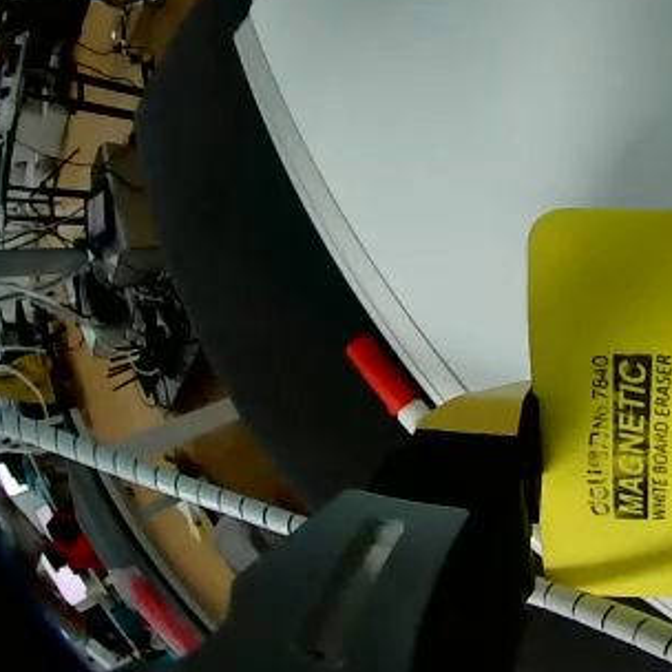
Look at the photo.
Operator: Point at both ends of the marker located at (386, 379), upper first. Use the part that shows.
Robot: (354, 337) and (420, 420)
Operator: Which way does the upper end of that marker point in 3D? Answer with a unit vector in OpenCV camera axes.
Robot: [-0.56, -0.78, 0.27]
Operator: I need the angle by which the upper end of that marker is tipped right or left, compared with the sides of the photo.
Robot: left by 39 deg
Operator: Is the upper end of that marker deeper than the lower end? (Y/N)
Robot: Y
